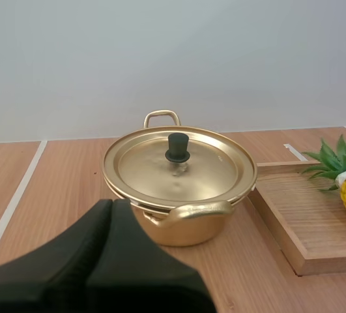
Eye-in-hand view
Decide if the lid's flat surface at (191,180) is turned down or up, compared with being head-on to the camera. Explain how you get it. Normal (right, down, forward): x=0.04, y=-0.85, z=-0.53
Result: Up
